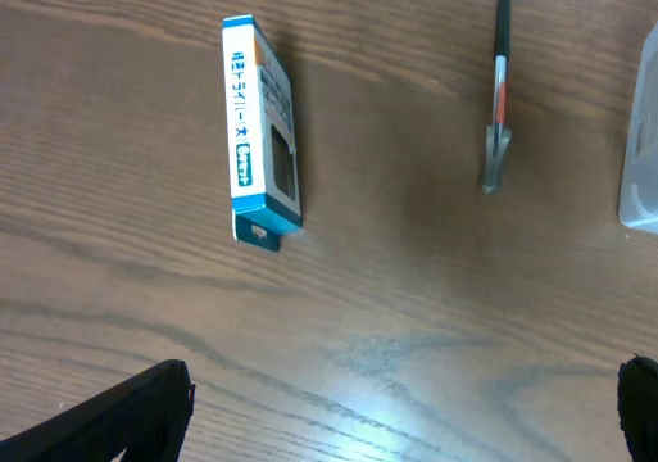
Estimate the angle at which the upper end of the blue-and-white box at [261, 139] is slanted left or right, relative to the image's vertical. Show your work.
Ends: upper [251, 16]; lower [271, 250]
Result: 5° left
